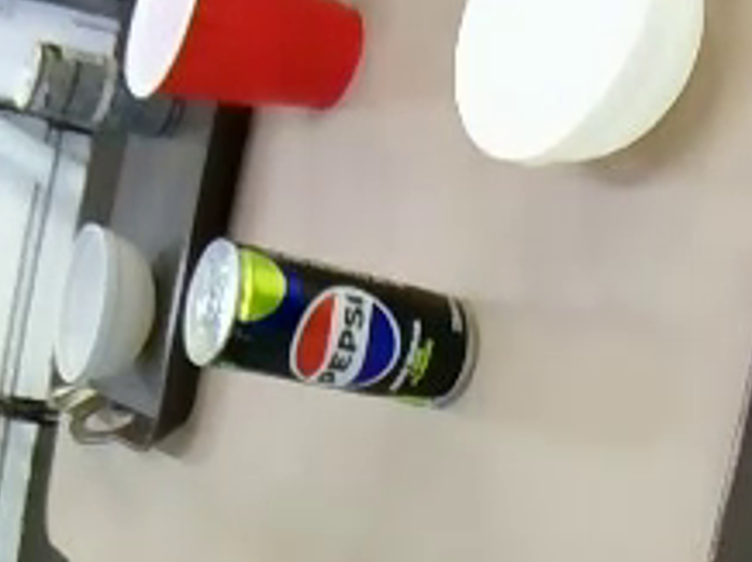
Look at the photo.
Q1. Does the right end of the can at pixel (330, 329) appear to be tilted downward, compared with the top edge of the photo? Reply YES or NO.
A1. YES

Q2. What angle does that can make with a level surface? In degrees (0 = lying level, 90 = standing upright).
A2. 87°

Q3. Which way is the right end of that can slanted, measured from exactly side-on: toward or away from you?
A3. Away from me

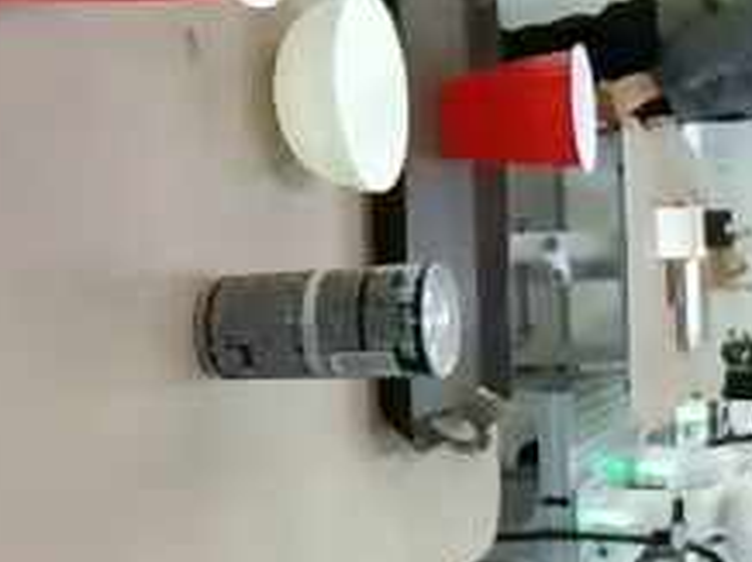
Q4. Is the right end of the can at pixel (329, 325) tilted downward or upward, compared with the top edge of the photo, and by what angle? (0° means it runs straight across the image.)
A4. 5° upward

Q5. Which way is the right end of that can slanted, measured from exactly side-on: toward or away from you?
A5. Toward me

